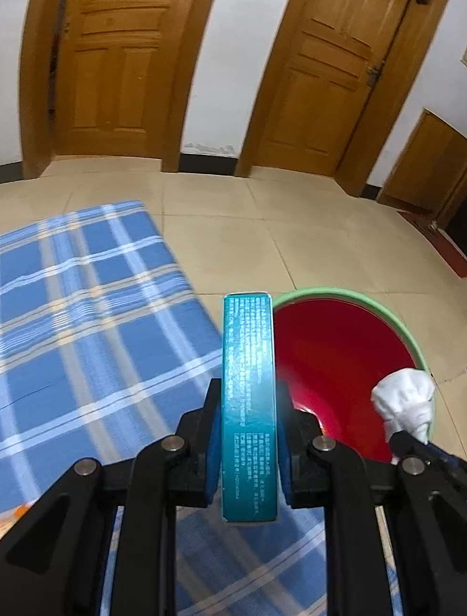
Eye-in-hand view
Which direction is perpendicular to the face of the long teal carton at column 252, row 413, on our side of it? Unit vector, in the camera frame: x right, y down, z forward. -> [-0.03, -0.50, -0.86]
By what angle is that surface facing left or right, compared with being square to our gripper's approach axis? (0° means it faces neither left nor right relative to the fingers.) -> Right by 1°
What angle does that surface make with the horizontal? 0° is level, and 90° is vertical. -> 16°
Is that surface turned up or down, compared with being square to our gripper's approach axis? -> Up
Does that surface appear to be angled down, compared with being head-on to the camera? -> No
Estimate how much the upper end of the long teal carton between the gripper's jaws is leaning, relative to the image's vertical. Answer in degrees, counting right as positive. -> 0
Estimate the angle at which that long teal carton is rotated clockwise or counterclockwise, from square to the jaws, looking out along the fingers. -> Counterclockwise by 1°
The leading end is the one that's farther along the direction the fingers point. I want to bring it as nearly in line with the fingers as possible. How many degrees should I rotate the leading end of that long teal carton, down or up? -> Turn it down by 46°
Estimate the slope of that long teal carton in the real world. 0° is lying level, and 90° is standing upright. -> 11°
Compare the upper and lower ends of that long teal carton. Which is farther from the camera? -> Upper
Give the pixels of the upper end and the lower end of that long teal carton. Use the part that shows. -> column 249, row 293 and column 251, row 522
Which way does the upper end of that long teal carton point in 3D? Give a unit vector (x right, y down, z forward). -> [0.02, -0.87, 0.50]
